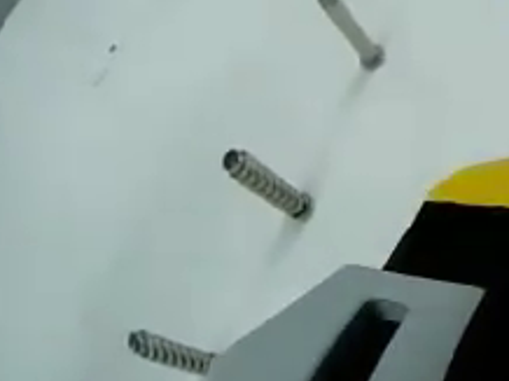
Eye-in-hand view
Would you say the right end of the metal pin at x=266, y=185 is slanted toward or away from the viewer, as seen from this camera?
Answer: Away.
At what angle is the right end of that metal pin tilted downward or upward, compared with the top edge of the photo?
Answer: 35 degrees down.
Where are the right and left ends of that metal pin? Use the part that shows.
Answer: x=309, y=213 and x=225, y=154
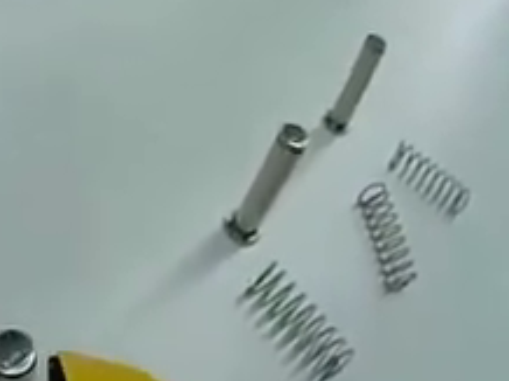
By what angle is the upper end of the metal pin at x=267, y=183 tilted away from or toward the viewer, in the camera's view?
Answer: 46 degrees toward.
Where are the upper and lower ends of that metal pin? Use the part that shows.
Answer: x=298, y=125 and x=234, y=239
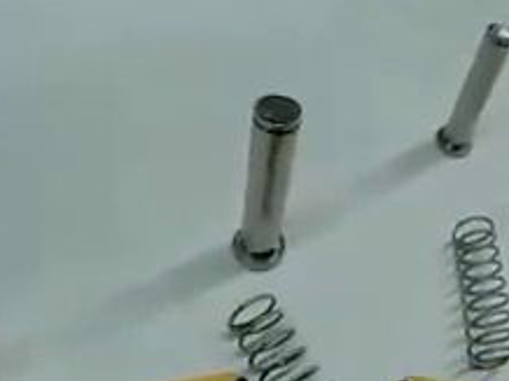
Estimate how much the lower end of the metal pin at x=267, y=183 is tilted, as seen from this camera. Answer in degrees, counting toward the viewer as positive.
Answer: -51
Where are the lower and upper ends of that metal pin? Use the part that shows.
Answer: x=255, y=270 and x=281, y=96
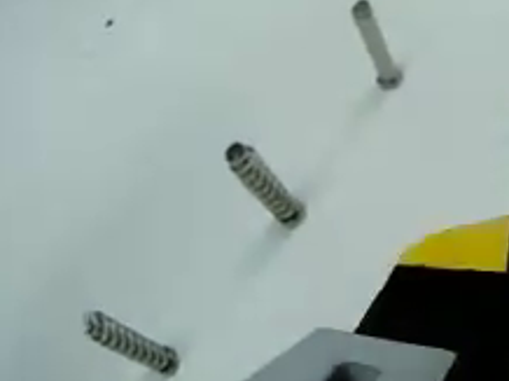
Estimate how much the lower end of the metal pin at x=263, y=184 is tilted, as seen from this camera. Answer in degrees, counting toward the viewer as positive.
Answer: -46
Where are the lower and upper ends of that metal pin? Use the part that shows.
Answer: x=298, y=222 and x=230, y=145
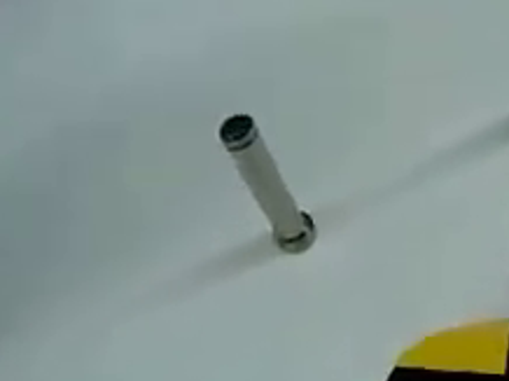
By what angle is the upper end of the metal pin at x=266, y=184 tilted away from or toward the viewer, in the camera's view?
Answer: 48 degrees toward.
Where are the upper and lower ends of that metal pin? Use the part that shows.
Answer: x=231, y=117 and x=306, y=249
